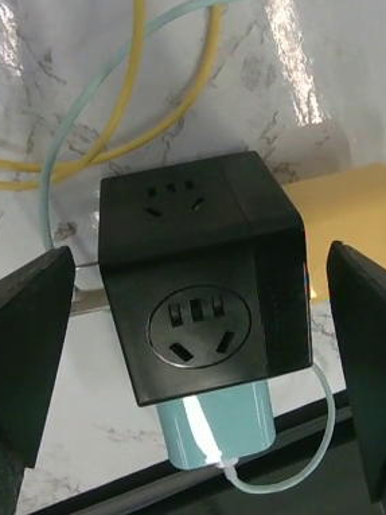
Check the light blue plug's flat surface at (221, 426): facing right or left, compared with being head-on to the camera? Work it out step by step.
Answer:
Normal (right, down, forward): (0.14, 0.51, -0.85)
Result: right
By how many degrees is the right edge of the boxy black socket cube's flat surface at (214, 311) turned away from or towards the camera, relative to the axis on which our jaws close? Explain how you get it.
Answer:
Normal (right, down, forward): (0.14, 0.51, -0.85)
Line between the fingertips: (1.00, 0.00, -0.02)
Result: 9 degrees away from the camera
